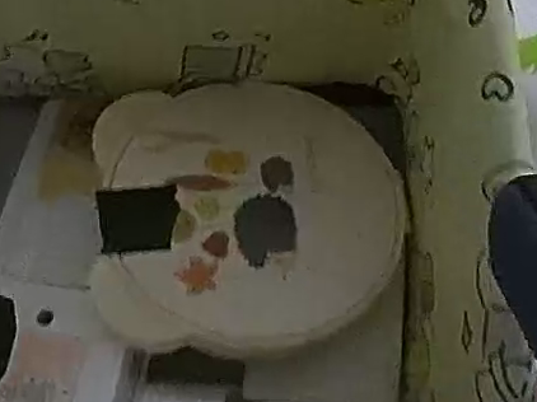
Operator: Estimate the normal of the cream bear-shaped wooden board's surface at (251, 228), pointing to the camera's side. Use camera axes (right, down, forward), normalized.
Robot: (0.11, -0.45, -0.89)
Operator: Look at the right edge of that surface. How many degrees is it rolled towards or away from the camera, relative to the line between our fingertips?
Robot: 2° away
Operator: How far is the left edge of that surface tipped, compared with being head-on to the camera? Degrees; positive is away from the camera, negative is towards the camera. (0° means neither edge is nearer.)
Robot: -6
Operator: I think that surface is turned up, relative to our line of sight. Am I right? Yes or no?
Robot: yes
